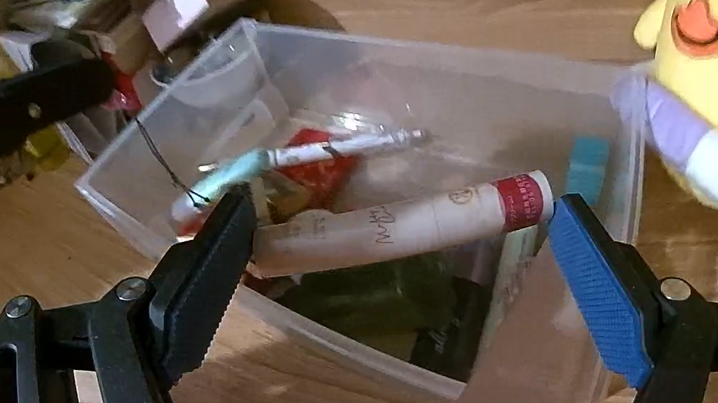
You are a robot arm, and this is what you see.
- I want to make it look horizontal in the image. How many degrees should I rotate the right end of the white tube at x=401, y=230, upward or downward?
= Turn it 12° down
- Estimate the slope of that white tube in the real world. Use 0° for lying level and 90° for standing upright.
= 3°
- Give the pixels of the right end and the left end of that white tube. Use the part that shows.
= x=552, y=192 and x=248, y=256
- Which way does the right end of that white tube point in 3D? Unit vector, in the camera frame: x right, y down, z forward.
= x=0.98, y=-0.20, z=-0.09
